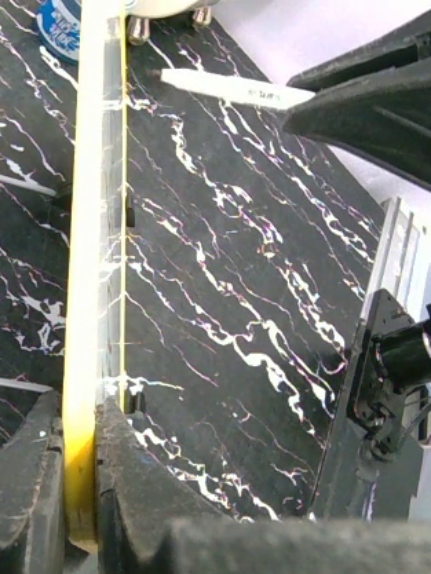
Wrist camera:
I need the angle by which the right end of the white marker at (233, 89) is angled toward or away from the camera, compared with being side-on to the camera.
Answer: 3° away from the camera.
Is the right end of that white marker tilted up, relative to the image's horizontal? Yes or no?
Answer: No.
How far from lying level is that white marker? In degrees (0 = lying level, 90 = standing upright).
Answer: 31°.
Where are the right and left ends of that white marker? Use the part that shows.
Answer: (311, 103) and (158, 76)
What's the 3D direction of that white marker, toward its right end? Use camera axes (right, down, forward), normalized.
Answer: [0.97, 0.21, 0.10]
